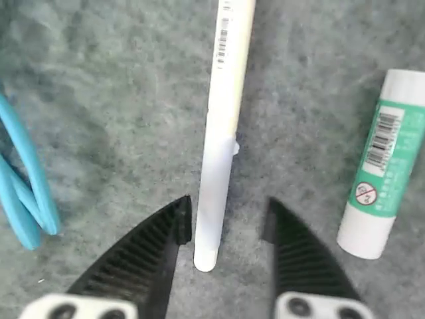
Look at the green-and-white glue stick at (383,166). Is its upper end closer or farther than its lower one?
closer
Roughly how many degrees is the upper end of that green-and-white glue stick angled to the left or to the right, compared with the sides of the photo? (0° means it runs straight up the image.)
16° to the right
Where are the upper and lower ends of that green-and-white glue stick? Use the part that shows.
(410,70) and (357,257)
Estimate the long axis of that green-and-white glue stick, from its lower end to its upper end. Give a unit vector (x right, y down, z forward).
[0.10, -0.95, -0.29]
